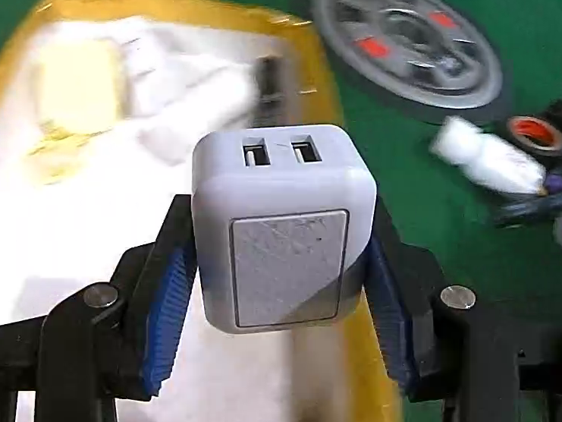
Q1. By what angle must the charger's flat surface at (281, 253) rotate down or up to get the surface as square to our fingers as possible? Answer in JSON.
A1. {"turn": "up", "degrees": 3}

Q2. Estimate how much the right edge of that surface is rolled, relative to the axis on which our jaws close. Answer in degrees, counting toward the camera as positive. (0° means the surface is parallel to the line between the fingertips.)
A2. -6

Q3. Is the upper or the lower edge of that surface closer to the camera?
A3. The upper edge

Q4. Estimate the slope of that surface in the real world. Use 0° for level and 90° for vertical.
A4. 65°

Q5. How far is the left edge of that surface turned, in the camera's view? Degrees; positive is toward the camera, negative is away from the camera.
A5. 9

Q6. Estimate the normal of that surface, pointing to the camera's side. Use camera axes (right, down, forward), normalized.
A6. x=0.12, y=0.56, z=-0.82

